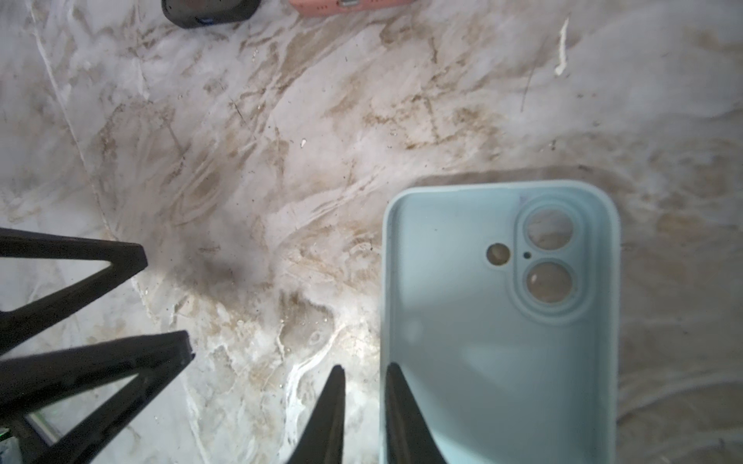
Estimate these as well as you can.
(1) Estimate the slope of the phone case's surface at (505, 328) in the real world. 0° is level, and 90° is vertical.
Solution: 1 degree
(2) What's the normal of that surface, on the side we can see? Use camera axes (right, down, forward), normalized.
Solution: [-0.34, -0.01, -0.94]
